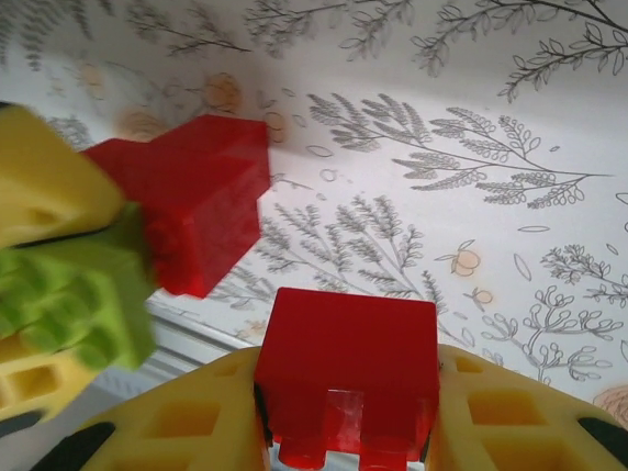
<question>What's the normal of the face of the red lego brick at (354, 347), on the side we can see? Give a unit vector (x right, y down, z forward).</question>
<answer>[-0.06, -0.67, -0.74]</answer>
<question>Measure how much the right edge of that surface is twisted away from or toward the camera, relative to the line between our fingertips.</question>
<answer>0°</answer>
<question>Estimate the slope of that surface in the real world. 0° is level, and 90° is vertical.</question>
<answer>76°</answer>
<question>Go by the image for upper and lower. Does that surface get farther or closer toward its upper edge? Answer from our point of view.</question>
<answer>Farther</answer>
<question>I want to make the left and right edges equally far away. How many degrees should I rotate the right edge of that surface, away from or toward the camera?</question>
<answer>0°</answer>
